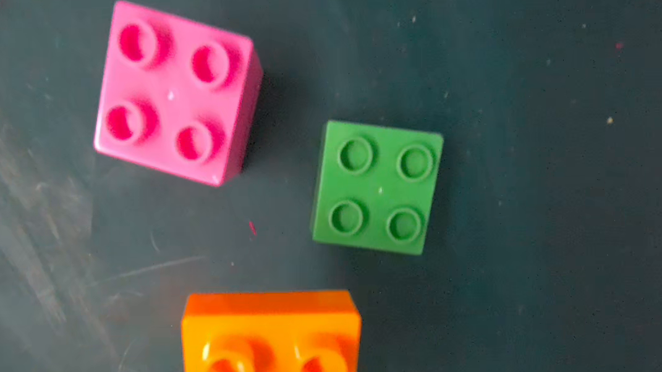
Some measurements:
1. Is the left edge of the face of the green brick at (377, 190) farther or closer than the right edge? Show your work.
Normal (right, down, forward): [0.16, 0.05, -0.99]
Result: Closer
